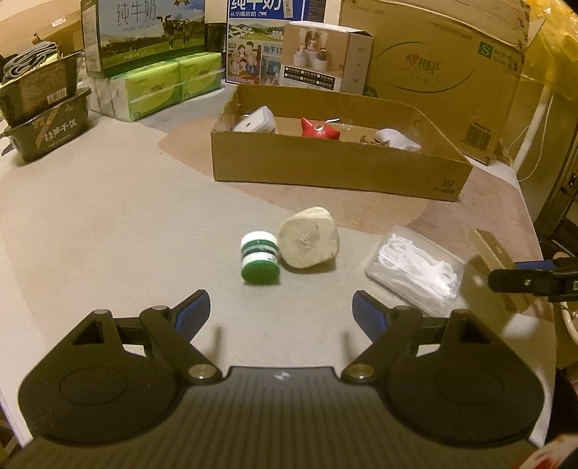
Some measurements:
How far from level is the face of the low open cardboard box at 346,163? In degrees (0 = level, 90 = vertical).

88 degrees

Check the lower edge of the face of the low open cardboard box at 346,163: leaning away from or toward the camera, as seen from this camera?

Away

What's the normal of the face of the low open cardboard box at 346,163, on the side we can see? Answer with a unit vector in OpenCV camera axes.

x=0.02, y=0.75, z=-0.67

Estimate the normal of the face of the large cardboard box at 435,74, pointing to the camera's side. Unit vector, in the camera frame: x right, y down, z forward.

x=-0.51, y=0.59, z=-0.62

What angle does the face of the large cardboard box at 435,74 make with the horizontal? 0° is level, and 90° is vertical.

90 degrees

